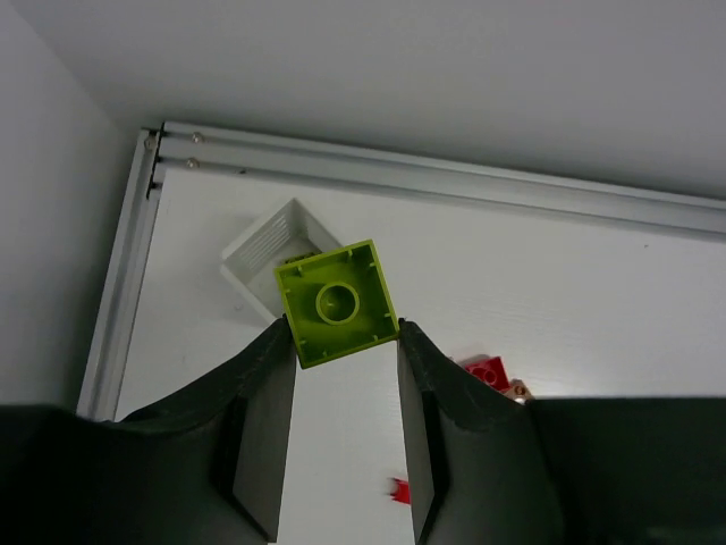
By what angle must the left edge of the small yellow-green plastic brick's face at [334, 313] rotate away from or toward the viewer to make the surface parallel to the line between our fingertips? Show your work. Normal (right, down, forward): [0.06, -0.28, -0.96]
Line between the fingertips: [1.00, -0.01, -0.01]
Result: turn it away from the viewer by 4°
